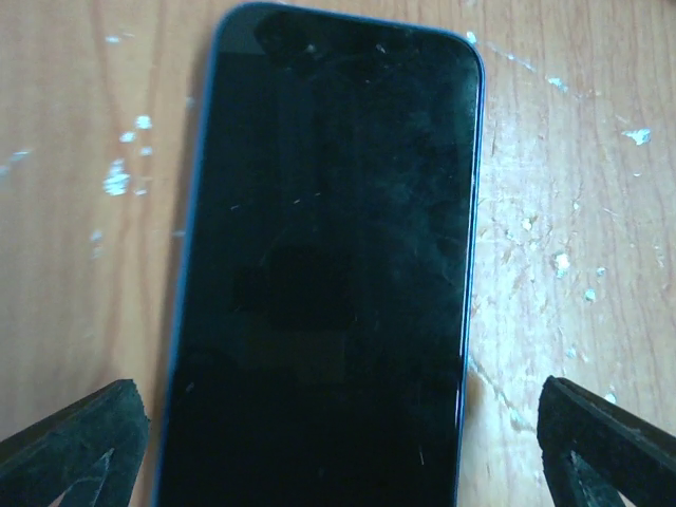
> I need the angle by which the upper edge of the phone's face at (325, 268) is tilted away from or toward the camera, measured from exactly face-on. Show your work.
Normal (right, down, forward): x=0.13, y=-0.09, z=-0.99
Result: away from the camera by 3°
